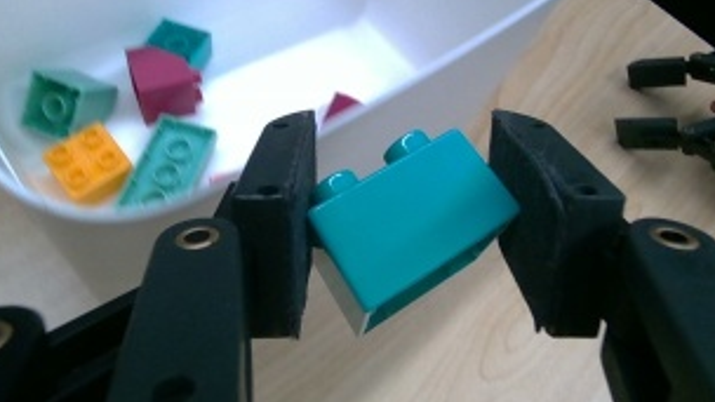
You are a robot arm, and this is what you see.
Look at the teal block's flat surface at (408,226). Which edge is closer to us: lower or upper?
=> the lower edge
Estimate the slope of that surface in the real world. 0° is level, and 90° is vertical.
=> 12°
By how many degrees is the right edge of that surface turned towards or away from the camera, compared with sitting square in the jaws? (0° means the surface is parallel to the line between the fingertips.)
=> 3° away from the camera
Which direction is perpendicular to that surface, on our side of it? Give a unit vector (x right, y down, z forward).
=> x=0.06, y=-0.32, z=-0.95
